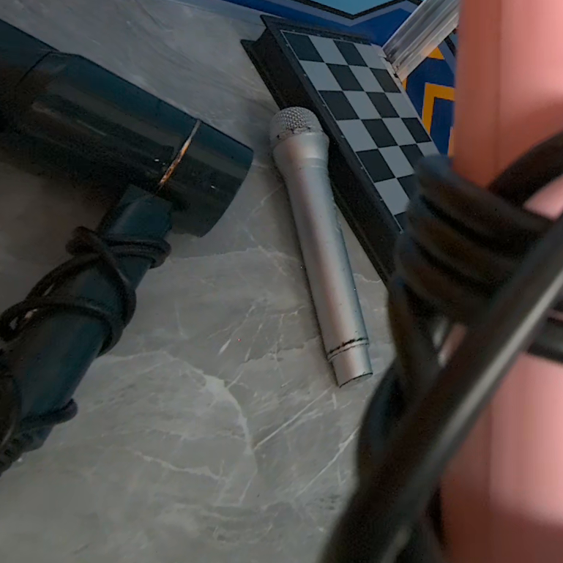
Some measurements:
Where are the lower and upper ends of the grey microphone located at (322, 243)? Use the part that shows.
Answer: (356, 380) and (289, 107)
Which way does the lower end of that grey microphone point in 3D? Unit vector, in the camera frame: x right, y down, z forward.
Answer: (0.23, 0.92, -0.33)
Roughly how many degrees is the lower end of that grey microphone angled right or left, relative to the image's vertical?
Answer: 14 degrees right.
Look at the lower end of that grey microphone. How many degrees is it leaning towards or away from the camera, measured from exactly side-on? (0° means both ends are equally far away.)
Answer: 23 degrees towards the camera.
